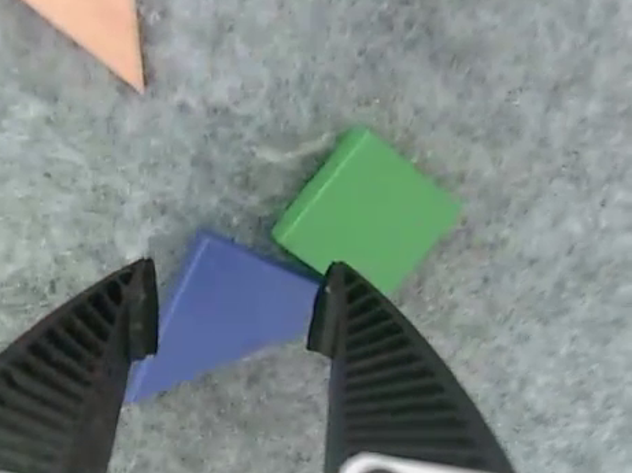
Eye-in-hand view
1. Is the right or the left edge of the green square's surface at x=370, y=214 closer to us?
The left edge
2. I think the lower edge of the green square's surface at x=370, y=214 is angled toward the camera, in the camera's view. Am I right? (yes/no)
No
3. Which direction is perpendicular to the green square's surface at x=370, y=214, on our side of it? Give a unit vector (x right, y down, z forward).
(0.36, 0.30, -0.88)
